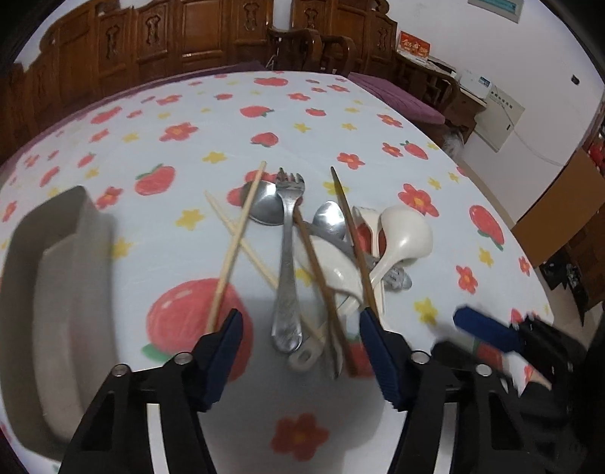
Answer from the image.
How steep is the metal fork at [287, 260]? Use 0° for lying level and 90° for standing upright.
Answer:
5 degrees
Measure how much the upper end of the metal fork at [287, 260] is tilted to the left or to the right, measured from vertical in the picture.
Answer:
2 degrees to the right
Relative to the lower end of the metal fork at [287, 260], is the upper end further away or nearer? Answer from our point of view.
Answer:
further away
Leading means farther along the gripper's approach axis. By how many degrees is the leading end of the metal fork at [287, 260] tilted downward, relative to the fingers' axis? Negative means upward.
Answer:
-47
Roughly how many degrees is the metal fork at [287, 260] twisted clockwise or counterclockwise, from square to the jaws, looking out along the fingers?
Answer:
0 degrees
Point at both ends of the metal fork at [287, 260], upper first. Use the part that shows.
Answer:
[290, 168] and [285, 353]
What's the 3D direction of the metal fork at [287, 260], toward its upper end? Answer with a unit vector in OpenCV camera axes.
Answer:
x=0.00, y=-0.85, z=0.52
